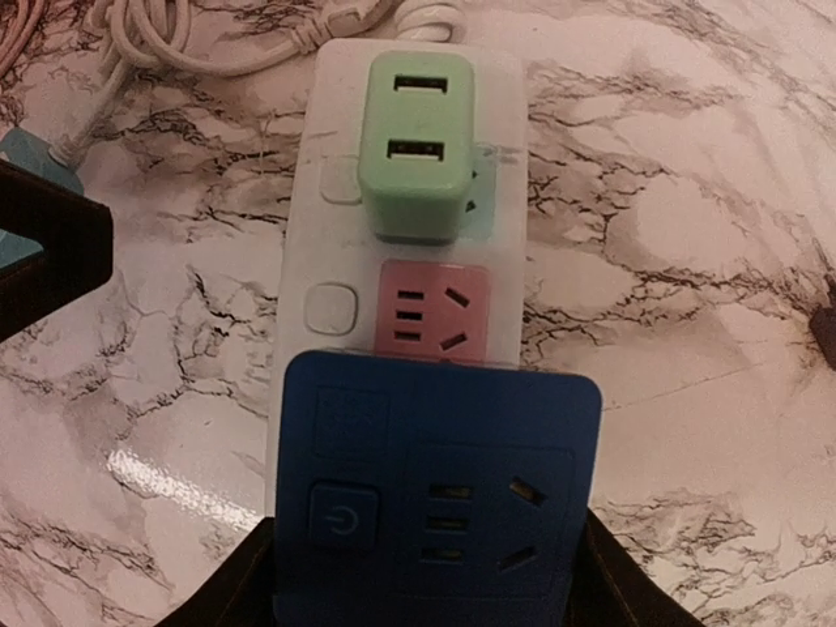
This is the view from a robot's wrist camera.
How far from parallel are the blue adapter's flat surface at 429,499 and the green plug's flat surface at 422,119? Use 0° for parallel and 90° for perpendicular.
2°
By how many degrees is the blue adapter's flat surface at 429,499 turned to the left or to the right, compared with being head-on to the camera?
right by 4°
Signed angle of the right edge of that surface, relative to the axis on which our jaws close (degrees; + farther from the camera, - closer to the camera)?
1
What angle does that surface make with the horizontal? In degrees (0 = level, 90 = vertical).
1°
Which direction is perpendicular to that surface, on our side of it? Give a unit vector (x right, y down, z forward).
[0.03, -0.07, -1.00]
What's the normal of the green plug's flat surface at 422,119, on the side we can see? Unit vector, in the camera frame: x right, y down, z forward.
[0.00, -0.09, -1.00]
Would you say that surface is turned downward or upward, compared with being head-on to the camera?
up
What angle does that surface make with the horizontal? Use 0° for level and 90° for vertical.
1°
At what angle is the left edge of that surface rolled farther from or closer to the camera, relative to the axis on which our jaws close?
farther by 1°
